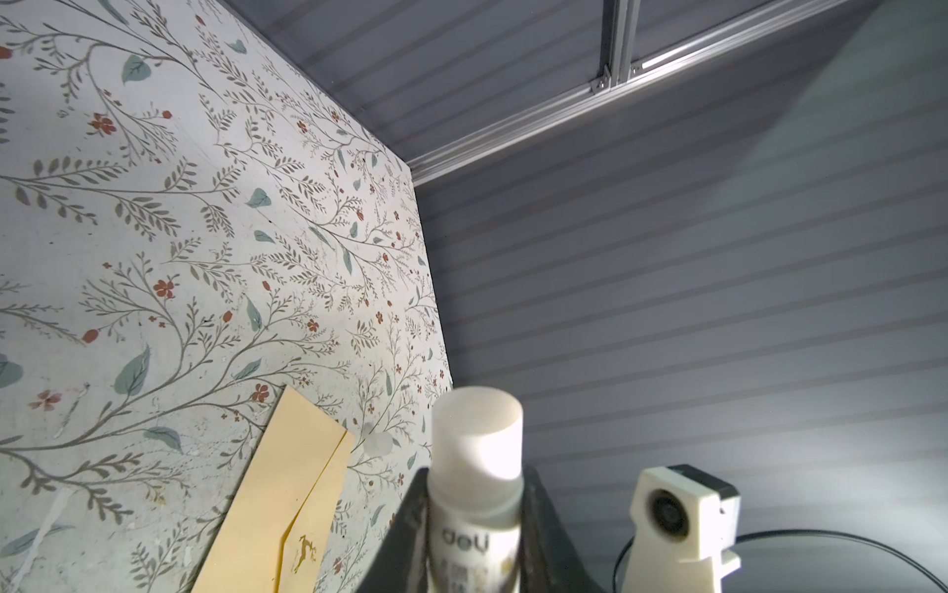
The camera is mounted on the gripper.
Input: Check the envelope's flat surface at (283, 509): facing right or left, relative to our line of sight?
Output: right
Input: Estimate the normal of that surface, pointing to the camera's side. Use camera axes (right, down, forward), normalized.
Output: [0.93, -0.24, -0.29]
